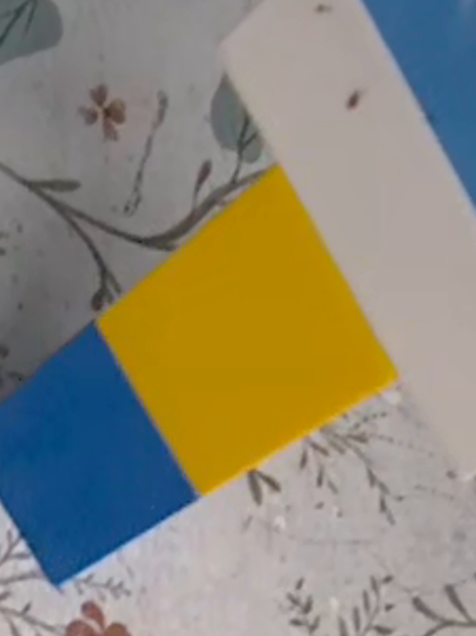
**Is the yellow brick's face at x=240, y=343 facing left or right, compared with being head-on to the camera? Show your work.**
Normal (right, down, forward): [-0.51, 0.32, -0.80]
Result: Left.

